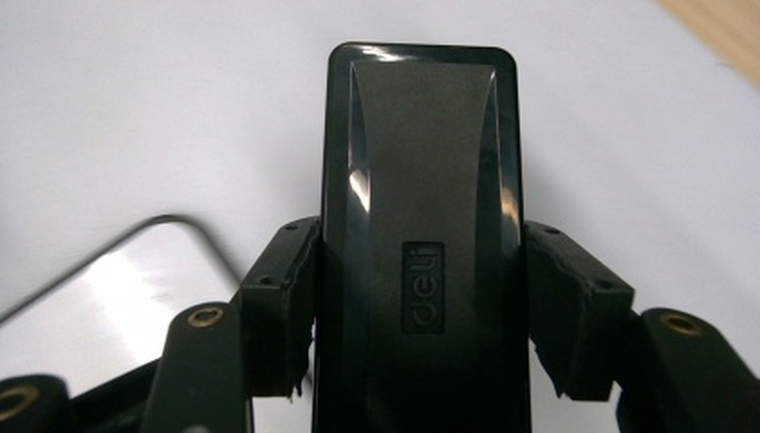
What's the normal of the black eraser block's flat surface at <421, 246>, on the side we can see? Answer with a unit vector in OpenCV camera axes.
(0.00, -0.12, -0.99)
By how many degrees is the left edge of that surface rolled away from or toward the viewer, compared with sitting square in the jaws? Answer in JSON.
{"direction": "away", "degrees": 1}
